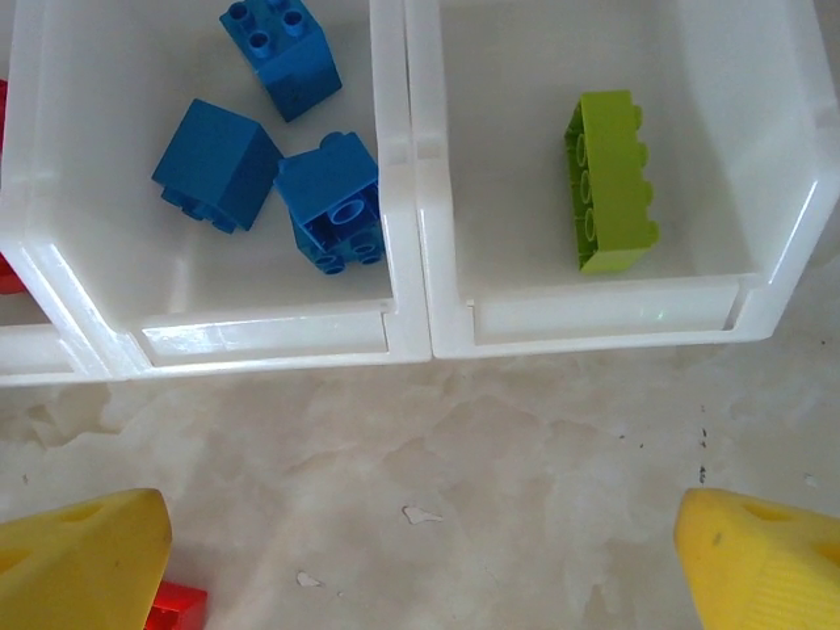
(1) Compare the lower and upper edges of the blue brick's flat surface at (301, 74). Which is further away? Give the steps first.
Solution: Normal (right, down, forward): (0.54, 0.81, -0.21)
Result: Lower
